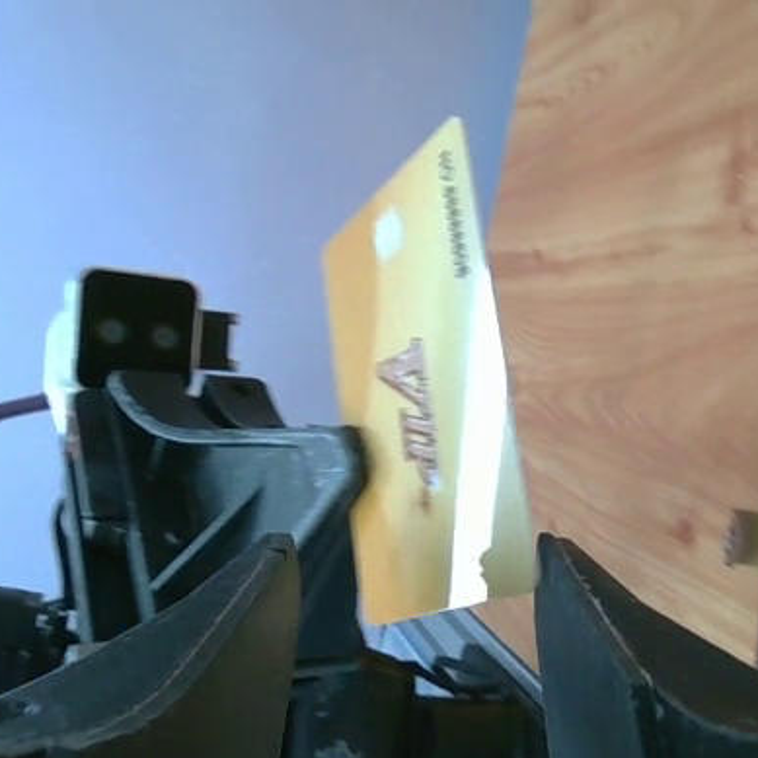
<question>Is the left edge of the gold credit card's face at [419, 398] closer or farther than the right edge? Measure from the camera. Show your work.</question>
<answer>Normal (right, down, forward): x=-0.85, y=-0.07, z=-0.53
Result: Farther.</answer>
